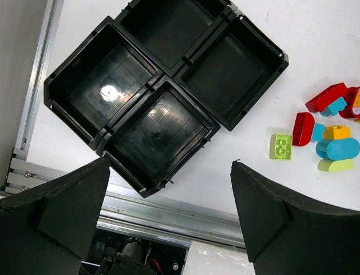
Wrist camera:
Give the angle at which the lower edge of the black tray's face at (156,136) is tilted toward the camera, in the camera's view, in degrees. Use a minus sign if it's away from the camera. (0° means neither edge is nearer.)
-2
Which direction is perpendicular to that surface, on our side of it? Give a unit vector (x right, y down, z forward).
[0.05, 0.05, -1.00]
